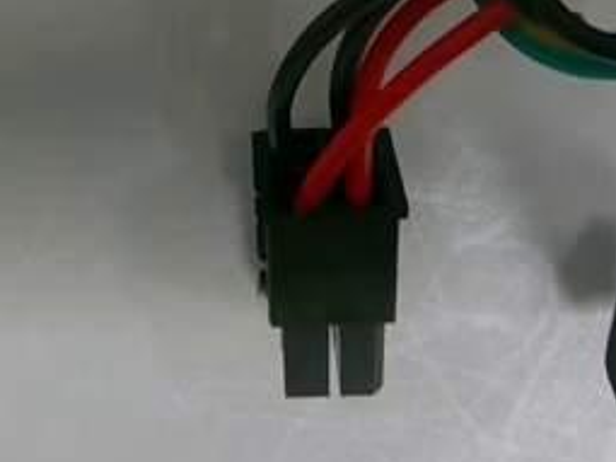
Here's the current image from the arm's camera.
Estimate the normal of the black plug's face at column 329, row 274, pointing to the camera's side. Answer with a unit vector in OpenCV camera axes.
x=0.11, y=0.62, z=-0.78
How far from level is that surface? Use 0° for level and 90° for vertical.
4 degrees.
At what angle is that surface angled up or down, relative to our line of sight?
41 degrees down.
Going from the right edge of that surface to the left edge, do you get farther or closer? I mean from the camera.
Closer.
